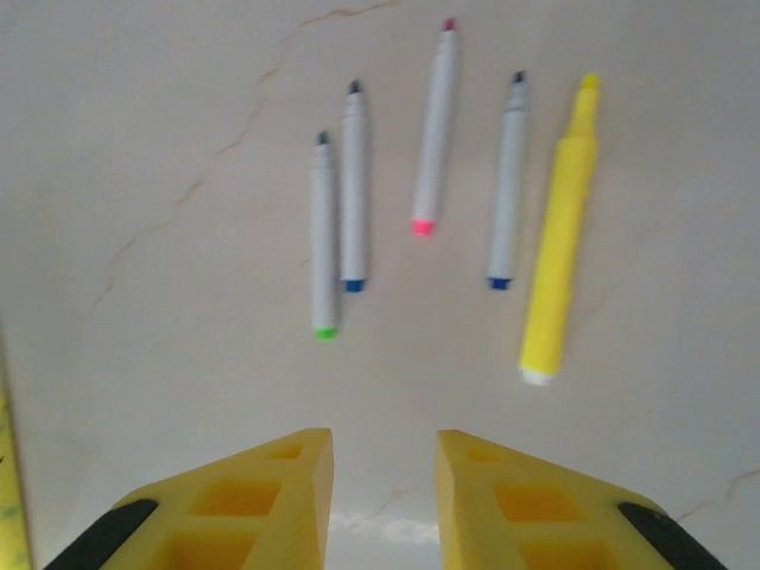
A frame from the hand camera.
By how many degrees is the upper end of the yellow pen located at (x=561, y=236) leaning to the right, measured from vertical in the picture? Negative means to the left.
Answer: 11
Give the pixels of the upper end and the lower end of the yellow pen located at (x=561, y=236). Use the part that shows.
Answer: (x=591, y=74) and (x=532, y=384)
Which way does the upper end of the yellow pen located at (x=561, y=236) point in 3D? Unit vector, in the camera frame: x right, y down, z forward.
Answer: x=0.16, y=-0.98, z=-0.09
